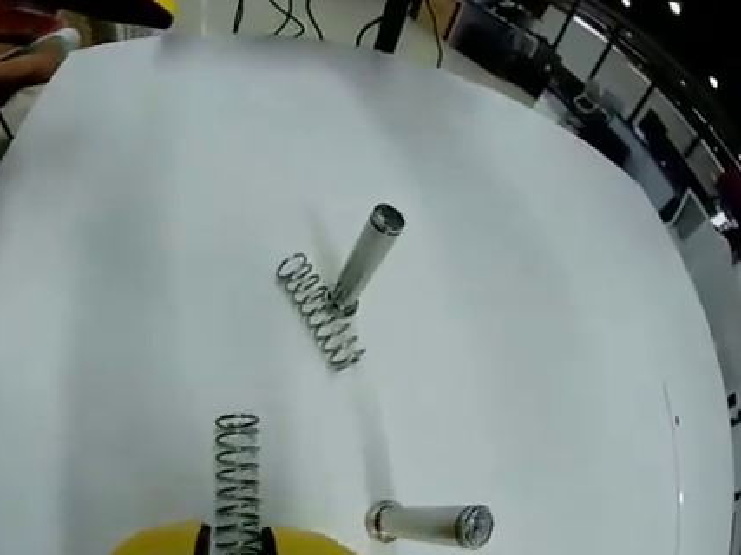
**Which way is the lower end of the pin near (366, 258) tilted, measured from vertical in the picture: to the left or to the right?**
left

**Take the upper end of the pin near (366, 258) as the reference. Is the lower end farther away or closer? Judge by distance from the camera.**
farther away

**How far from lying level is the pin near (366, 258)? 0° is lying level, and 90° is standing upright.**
89 degrees

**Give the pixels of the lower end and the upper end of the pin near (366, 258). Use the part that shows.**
(336, 306) and (394, 208)

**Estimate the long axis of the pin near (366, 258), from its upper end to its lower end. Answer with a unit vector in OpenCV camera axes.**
x=-0.37, y=0.54, z=0.75

